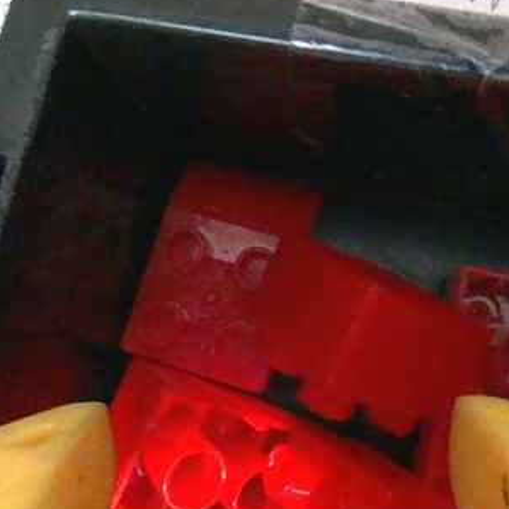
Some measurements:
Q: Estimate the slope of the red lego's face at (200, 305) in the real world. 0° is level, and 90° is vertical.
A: 2°
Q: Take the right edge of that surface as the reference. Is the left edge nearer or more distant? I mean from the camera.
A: more distant
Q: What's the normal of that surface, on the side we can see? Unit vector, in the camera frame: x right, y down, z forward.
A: [-0.10, -0.13, -0.99]
